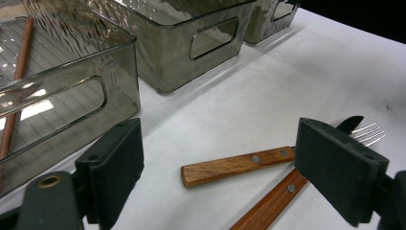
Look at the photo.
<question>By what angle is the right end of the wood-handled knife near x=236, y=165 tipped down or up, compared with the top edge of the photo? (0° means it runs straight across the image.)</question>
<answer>13 degrees up</answer>
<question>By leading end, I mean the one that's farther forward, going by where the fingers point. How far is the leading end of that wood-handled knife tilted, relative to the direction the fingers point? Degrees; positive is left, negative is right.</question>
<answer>-73</answer>
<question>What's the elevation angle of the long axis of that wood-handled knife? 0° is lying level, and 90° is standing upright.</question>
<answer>3 degrees</answer>
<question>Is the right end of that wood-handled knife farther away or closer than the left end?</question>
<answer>farther away</answer>
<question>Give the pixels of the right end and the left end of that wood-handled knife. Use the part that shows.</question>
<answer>x=295, y=152 and x=181, y=178</answer>
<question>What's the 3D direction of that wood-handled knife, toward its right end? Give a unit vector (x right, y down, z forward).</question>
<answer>[0.96, -0.14, 0.26]</answer>
